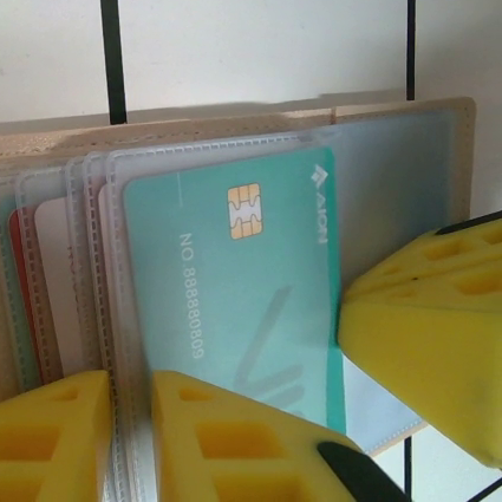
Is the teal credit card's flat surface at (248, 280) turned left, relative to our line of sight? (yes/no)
No.
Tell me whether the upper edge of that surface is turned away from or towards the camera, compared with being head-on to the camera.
Towards.
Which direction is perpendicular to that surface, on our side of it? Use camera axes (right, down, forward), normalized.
x=0.64, y=0.16, z=-0.75
